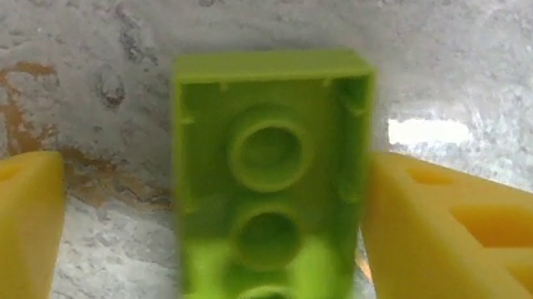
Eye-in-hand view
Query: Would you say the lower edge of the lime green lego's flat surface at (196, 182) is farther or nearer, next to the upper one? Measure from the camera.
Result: Farther
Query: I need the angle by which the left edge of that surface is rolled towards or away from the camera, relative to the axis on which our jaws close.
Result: Towards by 4°
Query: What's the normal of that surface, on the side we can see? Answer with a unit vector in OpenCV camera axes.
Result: (0.16, 0.53, -0.83)
